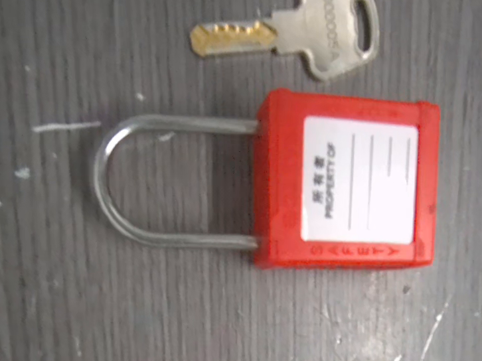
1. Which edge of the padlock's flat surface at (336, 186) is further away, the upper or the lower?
the upper edge
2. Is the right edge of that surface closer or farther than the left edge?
farther
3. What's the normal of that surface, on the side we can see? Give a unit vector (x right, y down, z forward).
x=0.17, y=-0.21, z=-0.96
